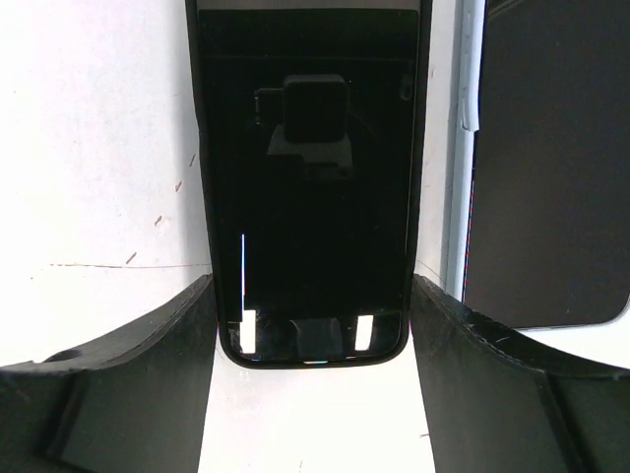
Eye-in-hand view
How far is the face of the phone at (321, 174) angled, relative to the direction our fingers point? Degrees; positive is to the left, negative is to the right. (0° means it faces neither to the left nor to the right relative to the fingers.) -4
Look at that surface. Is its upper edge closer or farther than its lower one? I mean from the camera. closer
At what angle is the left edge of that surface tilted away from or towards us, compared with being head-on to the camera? towards us by 3 degrees
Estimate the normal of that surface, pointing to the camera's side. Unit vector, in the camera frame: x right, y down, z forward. (0.04, 0.30, -0.95)
